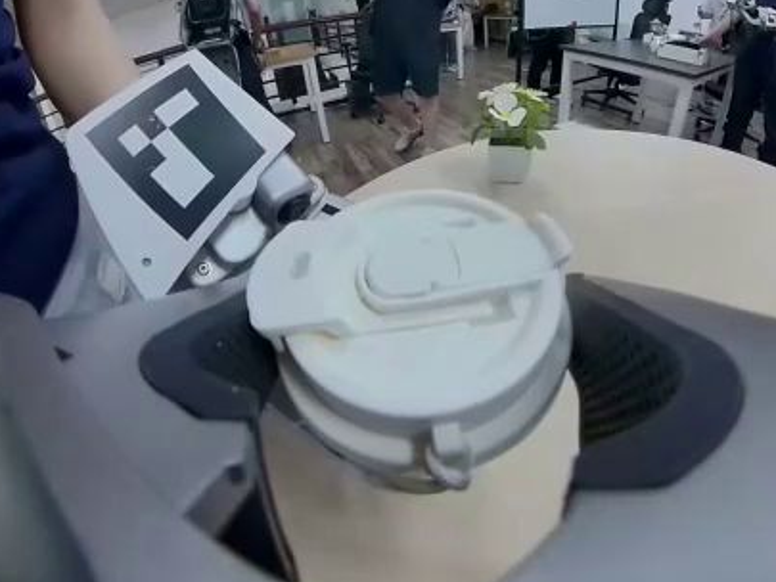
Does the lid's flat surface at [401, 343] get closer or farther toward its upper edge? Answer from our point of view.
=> farther
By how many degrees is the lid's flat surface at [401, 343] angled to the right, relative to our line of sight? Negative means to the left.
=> -4
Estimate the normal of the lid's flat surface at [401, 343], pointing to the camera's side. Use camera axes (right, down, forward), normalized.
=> [-0.11, -0.35, -0.93]
